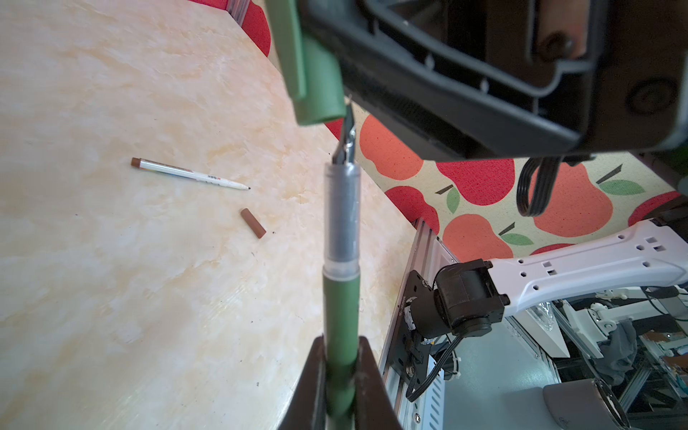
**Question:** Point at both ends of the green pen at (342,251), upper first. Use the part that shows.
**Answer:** (343,104) and (340,429)

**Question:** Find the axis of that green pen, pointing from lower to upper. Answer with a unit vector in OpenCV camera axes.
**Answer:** (0.01, -0.97, -0.26)

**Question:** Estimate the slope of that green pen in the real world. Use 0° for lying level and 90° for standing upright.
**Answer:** 42 degrees.

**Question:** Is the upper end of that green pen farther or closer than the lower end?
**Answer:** Closer.

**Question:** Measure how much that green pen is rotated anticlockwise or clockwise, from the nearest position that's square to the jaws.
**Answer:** 0 degrees.

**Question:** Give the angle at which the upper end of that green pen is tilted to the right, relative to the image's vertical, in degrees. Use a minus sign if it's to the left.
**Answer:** 0

